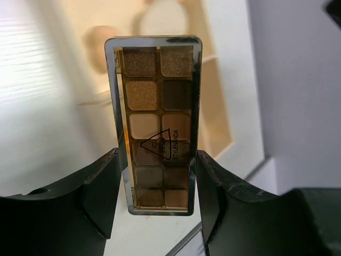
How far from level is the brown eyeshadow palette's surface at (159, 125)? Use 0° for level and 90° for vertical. 47 deg
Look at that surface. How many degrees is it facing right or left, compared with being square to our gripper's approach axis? left by 2 deg
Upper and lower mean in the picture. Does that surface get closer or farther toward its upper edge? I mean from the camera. closer
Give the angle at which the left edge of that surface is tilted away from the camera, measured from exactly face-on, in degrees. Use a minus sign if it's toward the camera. 4
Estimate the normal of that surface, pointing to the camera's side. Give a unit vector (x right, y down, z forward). [-0.02, 0.43, -0.90]
